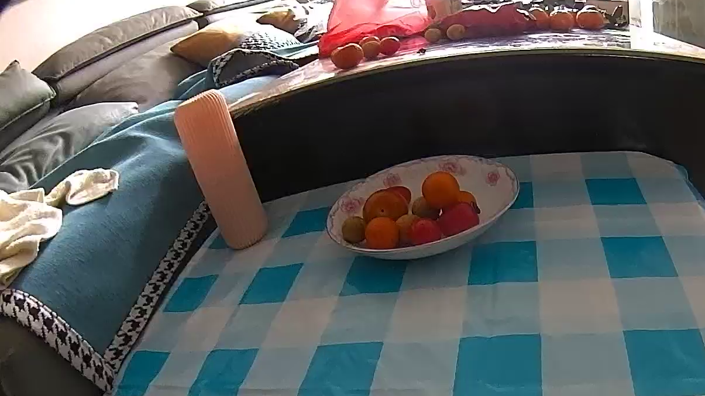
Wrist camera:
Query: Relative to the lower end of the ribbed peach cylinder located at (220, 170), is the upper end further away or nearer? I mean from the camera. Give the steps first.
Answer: Ends: upper (194, 96); lower (251, 244)
Axis, lower to upper (right, down, forward): [-0.24, -0.88, -0.42]
Result: nearer
